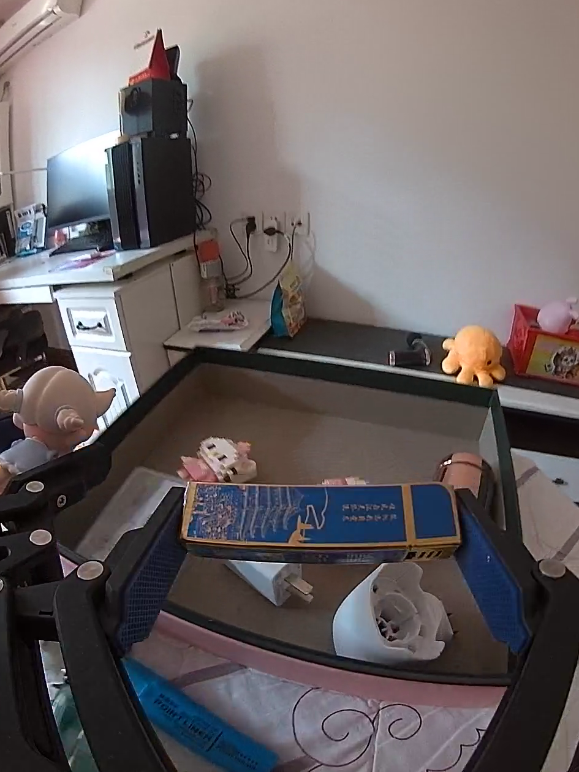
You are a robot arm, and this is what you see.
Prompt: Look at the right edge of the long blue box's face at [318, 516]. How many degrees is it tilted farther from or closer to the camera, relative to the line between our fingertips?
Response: 0 degrees

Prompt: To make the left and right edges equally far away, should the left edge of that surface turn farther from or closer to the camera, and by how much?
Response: 0 degrees

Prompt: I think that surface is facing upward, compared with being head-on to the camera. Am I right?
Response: yes

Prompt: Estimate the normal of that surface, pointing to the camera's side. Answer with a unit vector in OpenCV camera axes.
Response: (-0.06, -0.70, -0.71)

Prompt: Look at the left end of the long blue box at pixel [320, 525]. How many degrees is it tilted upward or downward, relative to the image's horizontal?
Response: 1 degree downward

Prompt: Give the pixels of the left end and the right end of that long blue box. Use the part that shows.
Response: [179, 520] and [461, 517]

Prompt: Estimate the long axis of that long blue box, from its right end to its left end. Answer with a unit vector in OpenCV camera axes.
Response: (-1.00, 0.01, 0.07)

